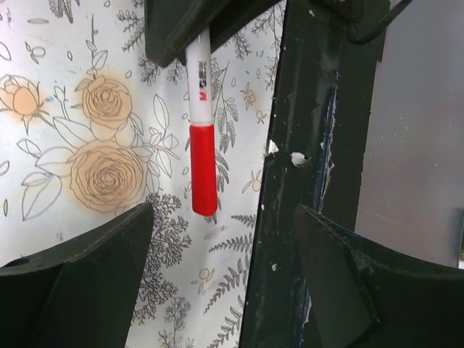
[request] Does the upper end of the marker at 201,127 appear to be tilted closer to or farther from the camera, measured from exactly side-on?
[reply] Closer
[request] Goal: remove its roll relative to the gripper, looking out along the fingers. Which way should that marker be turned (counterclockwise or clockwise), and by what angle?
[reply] 0°
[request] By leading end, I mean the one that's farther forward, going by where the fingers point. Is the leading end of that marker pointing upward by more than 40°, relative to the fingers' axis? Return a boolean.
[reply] True
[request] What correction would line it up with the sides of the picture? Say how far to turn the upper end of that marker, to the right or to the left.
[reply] Turn it right by 2°
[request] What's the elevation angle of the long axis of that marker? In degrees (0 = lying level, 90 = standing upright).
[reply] 12°
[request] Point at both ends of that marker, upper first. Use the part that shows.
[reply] 199,29 and 204,215
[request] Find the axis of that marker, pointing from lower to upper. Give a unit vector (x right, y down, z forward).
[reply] x=0.00, y=-0.95, z=-0.31
